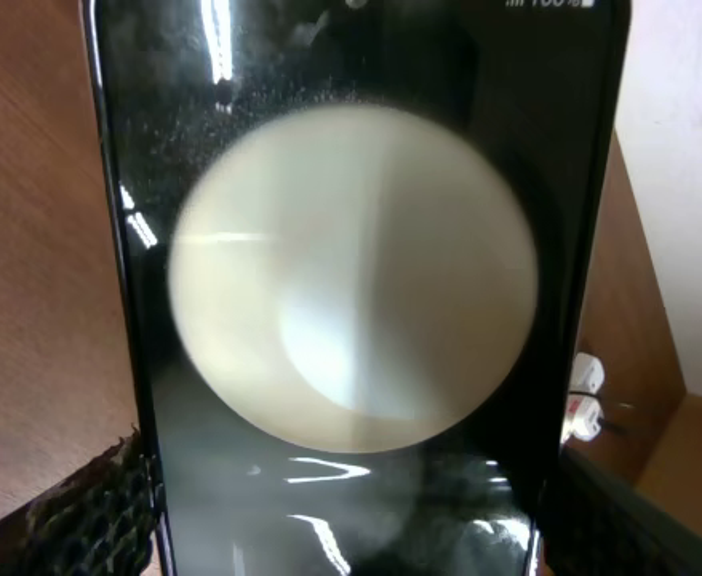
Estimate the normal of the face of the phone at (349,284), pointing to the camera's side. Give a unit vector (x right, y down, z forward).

[0.03, 0.26, -0.97]

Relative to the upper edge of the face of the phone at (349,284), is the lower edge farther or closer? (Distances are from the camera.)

farther

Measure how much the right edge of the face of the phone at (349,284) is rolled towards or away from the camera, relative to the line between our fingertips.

away by 3°

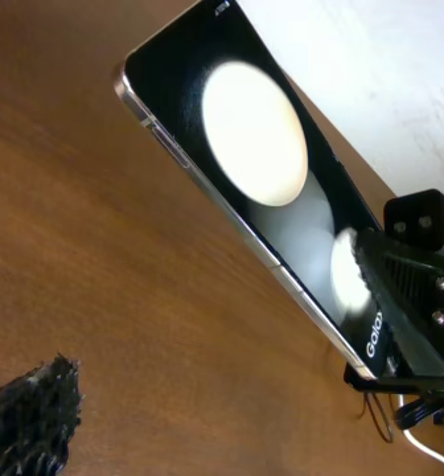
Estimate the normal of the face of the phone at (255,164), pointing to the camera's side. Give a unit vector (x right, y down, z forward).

[0.62, -0.13, -0.77]

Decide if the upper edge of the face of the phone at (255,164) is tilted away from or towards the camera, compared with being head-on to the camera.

away

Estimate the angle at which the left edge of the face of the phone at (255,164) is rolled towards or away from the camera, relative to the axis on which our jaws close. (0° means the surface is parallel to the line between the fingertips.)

towards by 47°

